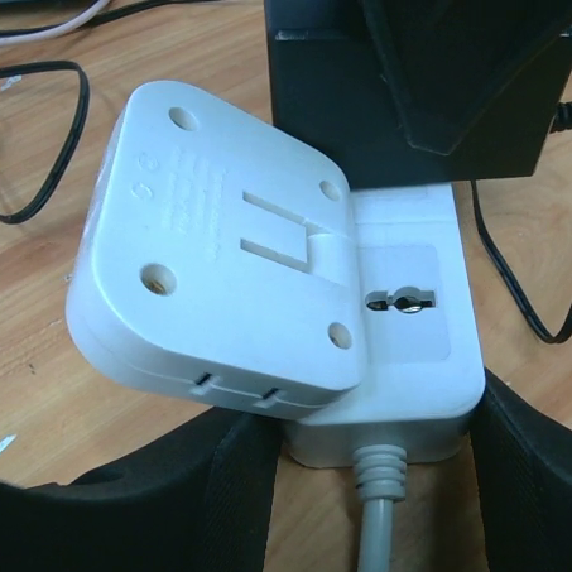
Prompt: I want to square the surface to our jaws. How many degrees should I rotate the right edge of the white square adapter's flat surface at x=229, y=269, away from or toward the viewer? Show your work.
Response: Normal (right, down, forward): x=0.51, y=-0.51, z=-0.69
Line between the fingertips: x=0.98, y=0.01, z=-0.19
Result: Turn it 39° toward the viewer.

